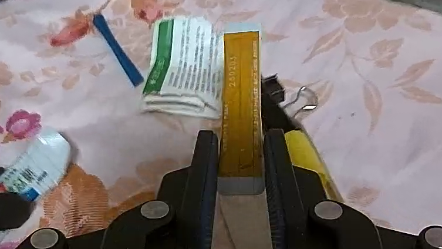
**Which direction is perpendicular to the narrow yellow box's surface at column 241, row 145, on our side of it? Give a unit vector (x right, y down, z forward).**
(-0.25, -0.57, -0.78)

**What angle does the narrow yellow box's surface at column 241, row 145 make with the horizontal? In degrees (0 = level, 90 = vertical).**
10°

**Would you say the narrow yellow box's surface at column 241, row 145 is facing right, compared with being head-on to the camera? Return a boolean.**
false

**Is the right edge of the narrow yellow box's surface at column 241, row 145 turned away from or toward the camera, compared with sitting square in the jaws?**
toward

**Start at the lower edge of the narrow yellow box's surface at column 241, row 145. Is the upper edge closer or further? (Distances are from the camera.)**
further

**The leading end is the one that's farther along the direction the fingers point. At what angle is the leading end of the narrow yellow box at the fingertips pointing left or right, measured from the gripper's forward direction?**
right by 2°

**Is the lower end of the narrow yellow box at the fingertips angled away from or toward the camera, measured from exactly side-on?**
toward

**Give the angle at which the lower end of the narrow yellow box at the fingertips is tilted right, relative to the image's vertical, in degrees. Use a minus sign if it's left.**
-1

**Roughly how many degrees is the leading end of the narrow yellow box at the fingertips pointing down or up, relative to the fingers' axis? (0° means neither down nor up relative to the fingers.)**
up by 32°

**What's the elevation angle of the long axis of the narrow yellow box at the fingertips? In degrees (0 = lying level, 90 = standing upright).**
6°

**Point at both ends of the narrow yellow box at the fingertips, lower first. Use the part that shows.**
column 240, row 194 and column 244, row 31

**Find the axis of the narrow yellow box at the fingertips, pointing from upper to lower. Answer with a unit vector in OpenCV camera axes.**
(-0.06, 0.86, -0.51)

